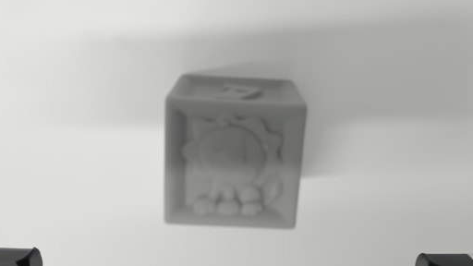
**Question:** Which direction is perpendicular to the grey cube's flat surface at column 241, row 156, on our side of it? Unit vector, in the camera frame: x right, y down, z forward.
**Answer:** [0.01, 0.27, -0.96]

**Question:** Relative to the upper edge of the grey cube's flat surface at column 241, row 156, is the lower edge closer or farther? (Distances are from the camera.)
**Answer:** Farther

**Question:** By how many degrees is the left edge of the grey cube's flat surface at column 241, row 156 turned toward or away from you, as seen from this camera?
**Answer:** 1° toward

